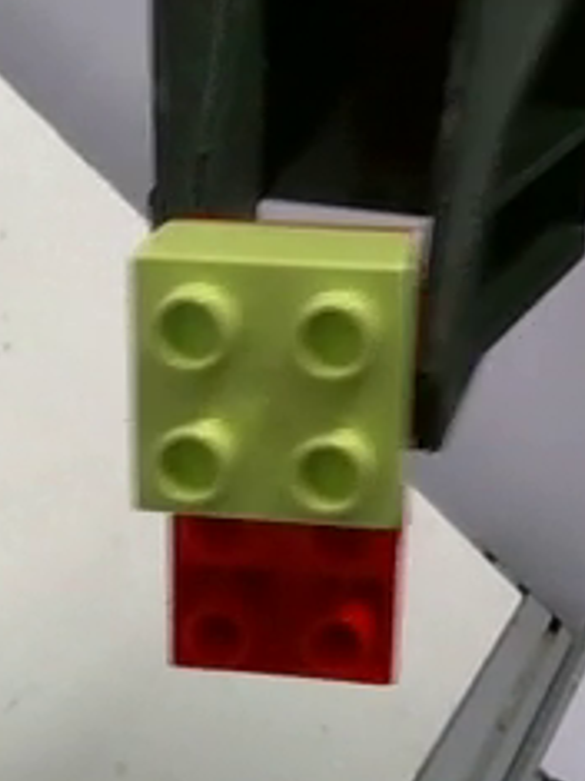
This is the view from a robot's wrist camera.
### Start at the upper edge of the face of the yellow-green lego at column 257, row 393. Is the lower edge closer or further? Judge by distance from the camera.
Further.

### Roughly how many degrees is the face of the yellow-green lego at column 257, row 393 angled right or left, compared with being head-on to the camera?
11° left.

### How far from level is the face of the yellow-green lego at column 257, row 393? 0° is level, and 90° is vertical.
77°.

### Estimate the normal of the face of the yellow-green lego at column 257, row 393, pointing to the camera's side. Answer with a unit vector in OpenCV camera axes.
[-0.15, 0.28, -0.95]

